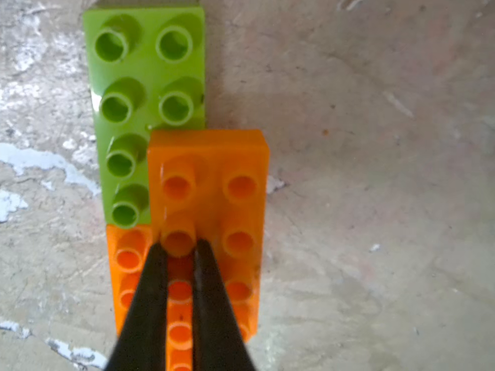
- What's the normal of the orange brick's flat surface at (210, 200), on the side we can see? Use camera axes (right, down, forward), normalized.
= [0.13, 0.51, -0.85]
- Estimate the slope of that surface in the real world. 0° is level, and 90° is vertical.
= 6 degrees
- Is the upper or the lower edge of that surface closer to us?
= Upper
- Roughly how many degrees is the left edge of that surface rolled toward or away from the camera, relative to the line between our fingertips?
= Away by 3 degrees
